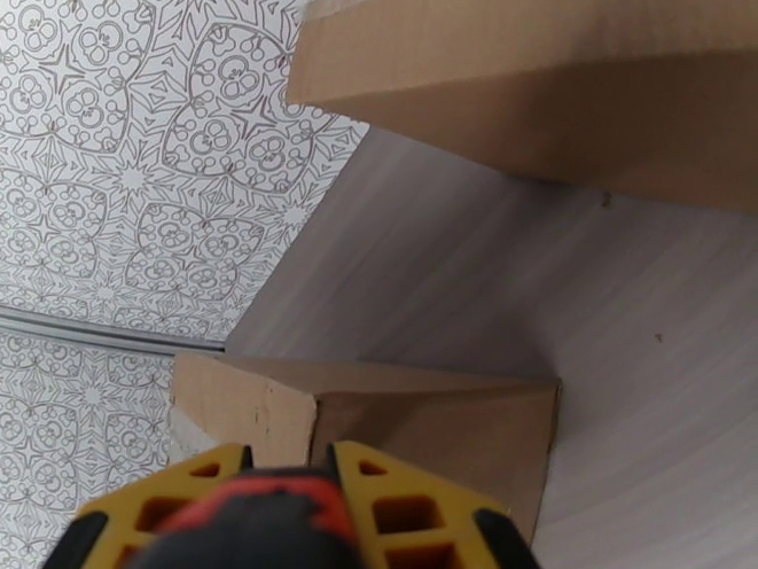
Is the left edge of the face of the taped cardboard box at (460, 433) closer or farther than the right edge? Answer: closer
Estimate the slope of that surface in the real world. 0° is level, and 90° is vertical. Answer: 90 degrees
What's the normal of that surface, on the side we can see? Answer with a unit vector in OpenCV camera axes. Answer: (0.56, 0.03, -0.83)
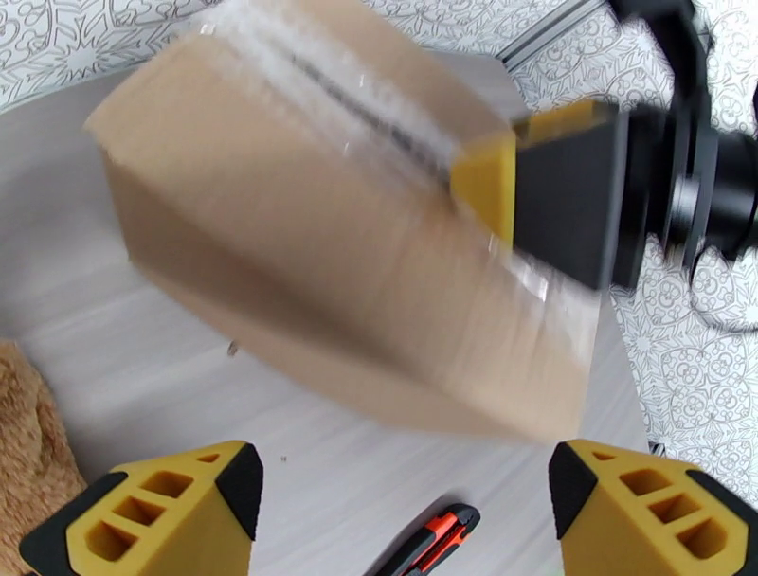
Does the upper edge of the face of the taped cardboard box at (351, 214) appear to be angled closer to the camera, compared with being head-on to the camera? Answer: nope
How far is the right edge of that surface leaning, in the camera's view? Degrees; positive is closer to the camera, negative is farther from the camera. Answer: -28
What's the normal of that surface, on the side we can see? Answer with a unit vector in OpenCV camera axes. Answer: (0.50, -0.19, -0.84)
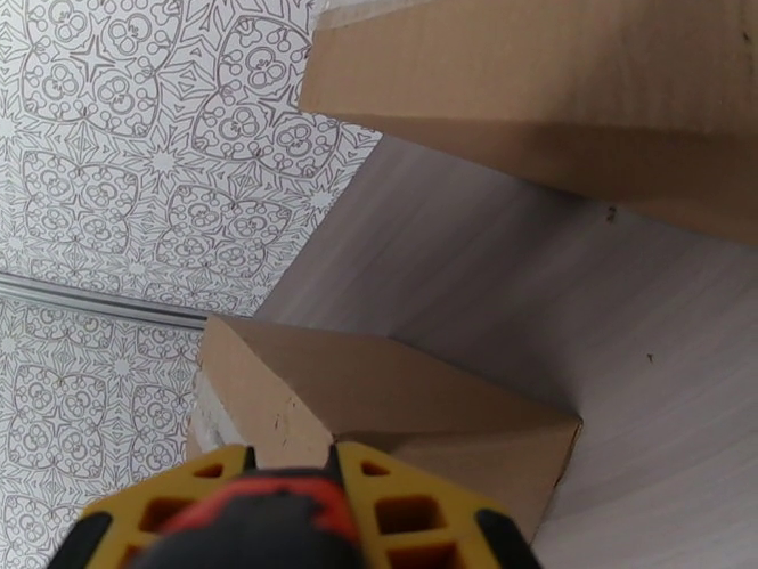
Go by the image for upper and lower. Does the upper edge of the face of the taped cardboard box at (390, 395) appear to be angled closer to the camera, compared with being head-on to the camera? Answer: nope
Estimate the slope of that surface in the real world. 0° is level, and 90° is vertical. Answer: 88 degrees
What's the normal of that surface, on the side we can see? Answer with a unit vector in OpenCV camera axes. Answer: (0.22, -0.97, -0.05)
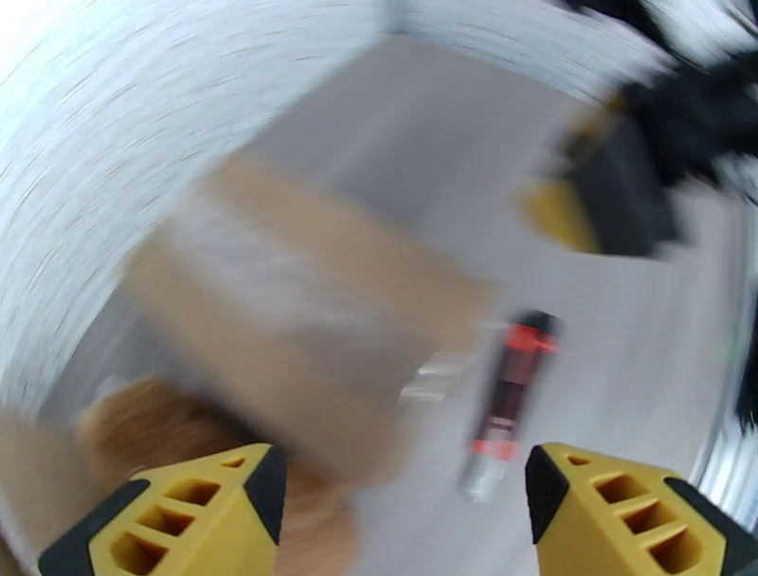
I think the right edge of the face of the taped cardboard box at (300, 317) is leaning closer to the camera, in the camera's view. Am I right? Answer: yep
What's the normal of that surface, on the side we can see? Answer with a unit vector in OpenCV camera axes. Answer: (-0.10, -0.44, -0.89)
